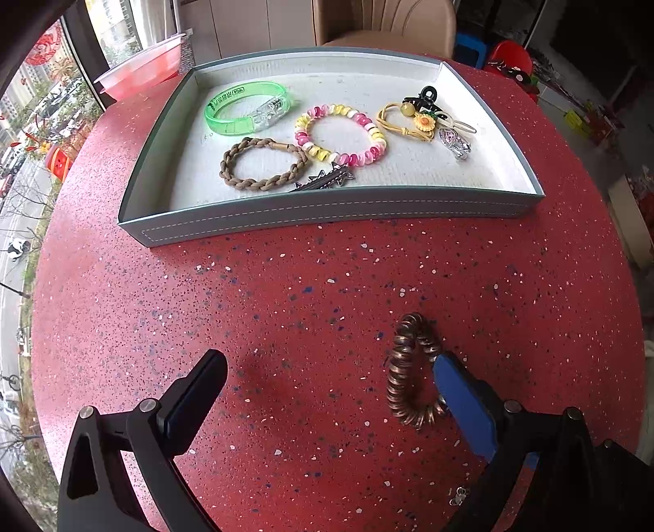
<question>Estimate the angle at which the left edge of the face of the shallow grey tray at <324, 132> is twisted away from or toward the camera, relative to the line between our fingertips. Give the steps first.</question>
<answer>Normal (right, down, forward): [0.04, -0.35, -0.94]
Line between the fingertips: [1.00, 0.01, 0.00]
Result: toward the camera by 2 deg</answer>
